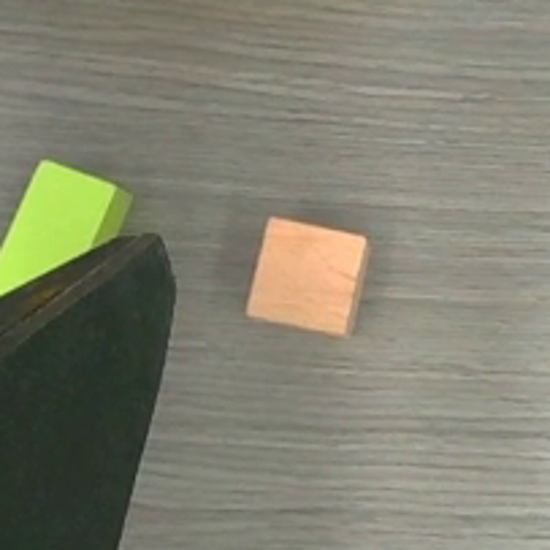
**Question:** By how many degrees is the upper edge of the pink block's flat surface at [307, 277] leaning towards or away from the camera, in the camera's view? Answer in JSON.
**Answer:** {"direction": "away", "degrees": 4}

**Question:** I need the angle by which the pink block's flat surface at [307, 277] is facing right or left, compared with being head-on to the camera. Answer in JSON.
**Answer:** {"direction": "left", "degrees": 8}

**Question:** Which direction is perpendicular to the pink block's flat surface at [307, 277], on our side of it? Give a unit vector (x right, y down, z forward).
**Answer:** (-0.16, -0.07, -0.98)

